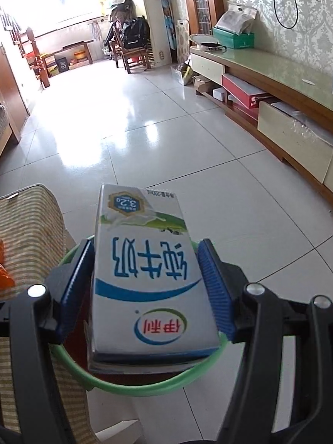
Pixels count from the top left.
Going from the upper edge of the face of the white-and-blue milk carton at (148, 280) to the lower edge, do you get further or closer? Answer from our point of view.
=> closer
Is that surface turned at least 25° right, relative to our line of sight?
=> no
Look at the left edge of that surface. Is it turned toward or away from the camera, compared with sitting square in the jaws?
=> toward
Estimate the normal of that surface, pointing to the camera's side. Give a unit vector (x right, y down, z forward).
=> (0.24, -0.73, -0.65)
